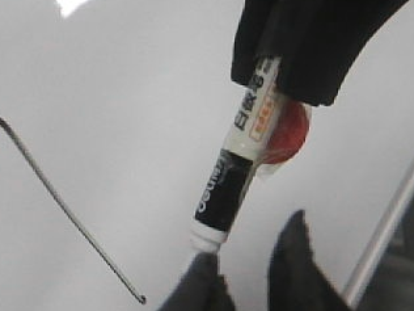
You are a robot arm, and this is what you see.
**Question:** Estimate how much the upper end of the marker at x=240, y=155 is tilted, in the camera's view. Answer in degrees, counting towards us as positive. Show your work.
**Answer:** Ends: upper x=281, y=59; lower x=199, y=251
Axis, lower to upper (right, down, forward): [0.39, -0.92, -0.07]
Result: 3

